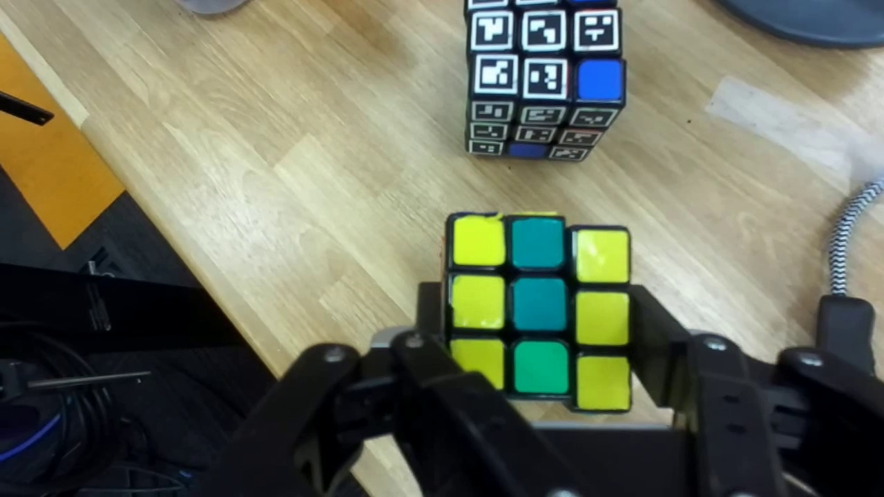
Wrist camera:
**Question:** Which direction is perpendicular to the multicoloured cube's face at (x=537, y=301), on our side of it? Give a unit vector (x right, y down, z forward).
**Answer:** x=0.02, y=-0.18, z=-0.98

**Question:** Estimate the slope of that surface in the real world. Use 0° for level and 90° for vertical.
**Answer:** 10°

